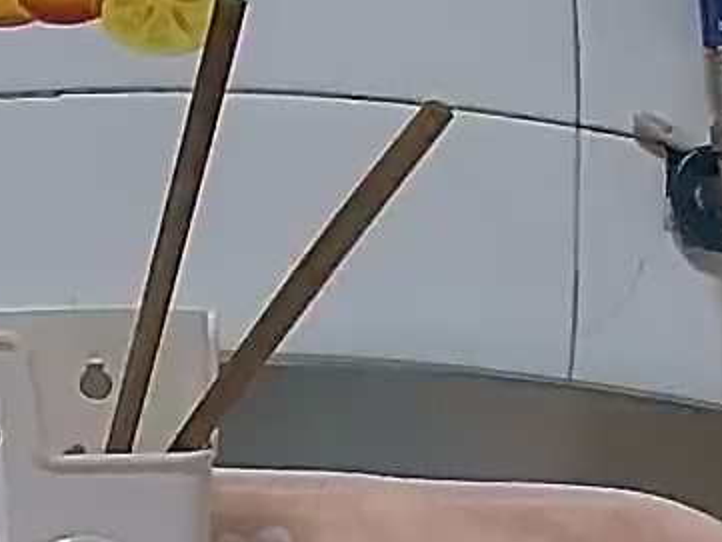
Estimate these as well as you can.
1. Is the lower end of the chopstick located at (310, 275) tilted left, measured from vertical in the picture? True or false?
true
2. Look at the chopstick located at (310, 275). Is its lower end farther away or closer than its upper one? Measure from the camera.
farther away
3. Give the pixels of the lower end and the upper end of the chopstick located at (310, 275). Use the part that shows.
(180, 454) and (442, 102)
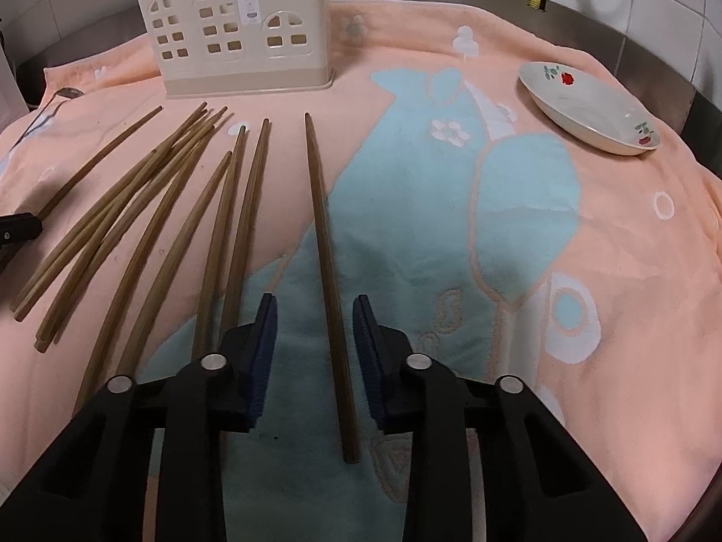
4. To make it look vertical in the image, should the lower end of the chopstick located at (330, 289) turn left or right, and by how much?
turn it left by 7°
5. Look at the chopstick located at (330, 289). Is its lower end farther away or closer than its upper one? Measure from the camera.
closer
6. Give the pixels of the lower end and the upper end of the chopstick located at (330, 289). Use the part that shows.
(351, 463) and (306, 113)
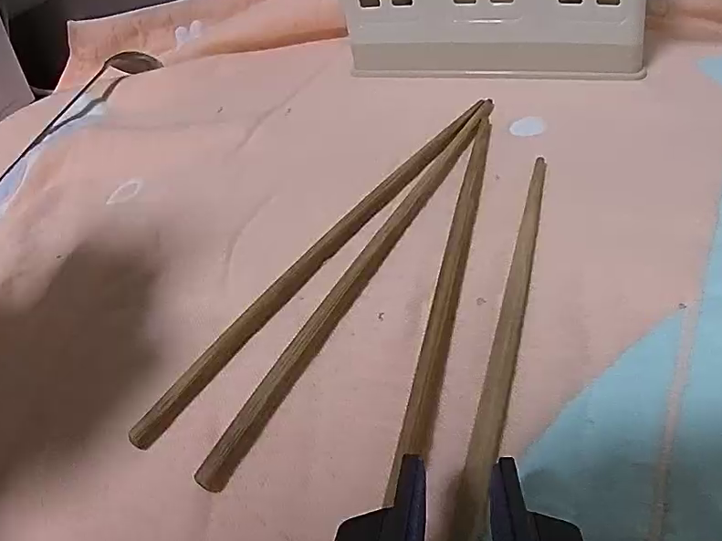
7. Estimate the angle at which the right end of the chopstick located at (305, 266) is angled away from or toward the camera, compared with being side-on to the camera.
away by 33°
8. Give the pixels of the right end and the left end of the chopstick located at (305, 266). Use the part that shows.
(490, 100) and (135, 446)
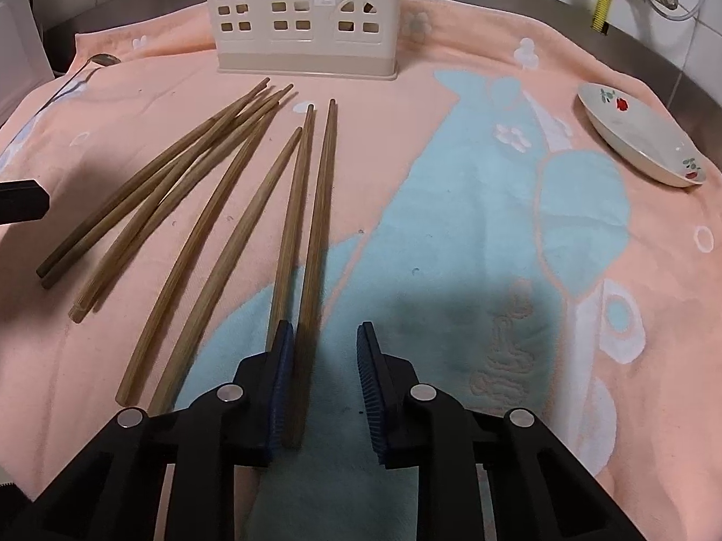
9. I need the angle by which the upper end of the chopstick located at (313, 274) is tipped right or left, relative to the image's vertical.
right by 7°
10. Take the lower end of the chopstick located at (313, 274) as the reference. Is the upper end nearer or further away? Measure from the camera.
further away
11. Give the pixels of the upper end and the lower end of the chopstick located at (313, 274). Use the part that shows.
(334, 99) and (293, 448)
